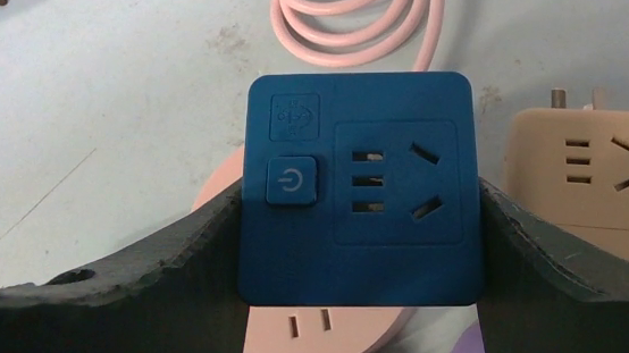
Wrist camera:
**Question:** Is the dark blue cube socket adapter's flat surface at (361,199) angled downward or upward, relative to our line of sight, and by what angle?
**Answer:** Up by 10°

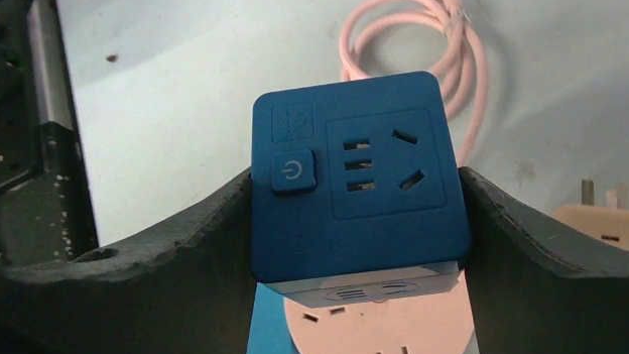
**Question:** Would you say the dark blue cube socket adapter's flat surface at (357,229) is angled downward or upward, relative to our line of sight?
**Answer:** Up

